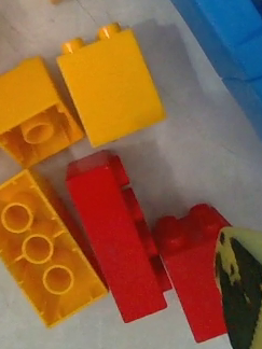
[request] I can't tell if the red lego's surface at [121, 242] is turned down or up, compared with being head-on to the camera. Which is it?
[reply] down
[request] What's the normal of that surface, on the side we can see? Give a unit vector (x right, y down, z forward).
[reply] (0.07, 0.22, -0.97)
